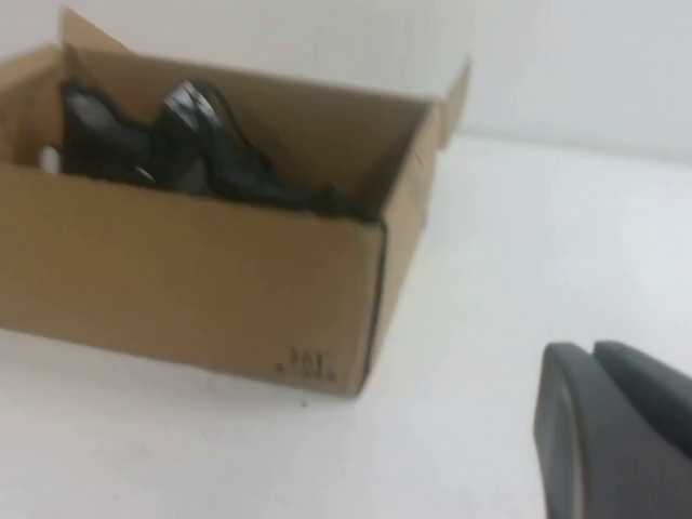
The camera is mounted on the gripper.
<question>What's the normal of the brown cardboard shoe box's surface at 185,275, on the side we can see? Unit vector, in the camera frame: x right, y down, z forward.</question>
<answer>[-0.22, 0.55, -0.81]</answer>
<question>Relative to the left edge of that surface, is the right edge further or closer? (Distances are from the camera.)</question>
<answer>closer</answer>
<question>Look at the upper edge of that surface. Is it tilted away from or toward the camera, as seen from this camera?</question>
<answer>toward the camera</answer>
